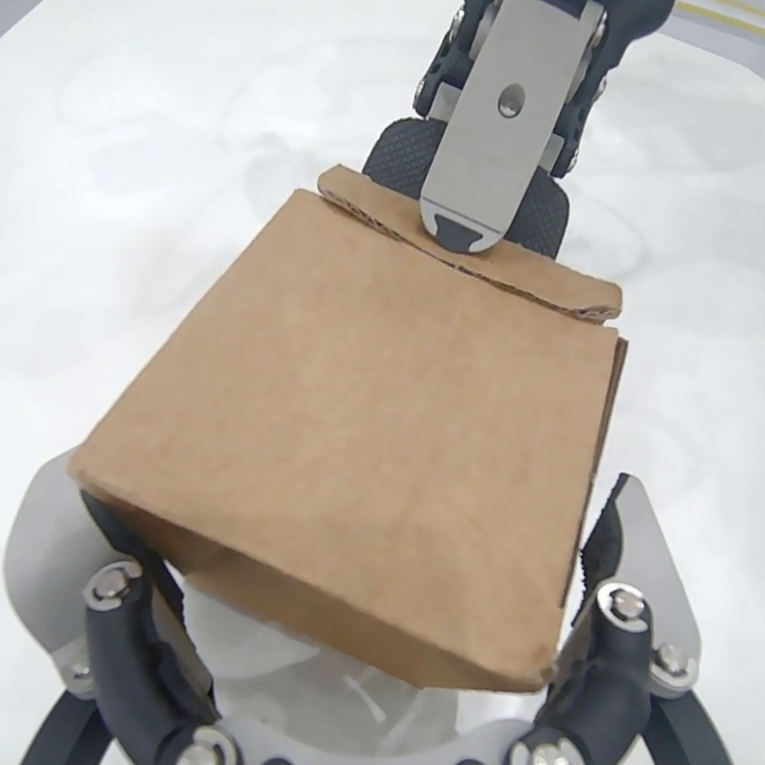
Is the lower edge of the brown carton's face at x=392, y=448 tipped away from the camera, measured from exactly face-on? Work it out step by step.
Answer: Normal (right, down, forward): [0.12, -0.57, -0.81]
Result: No.
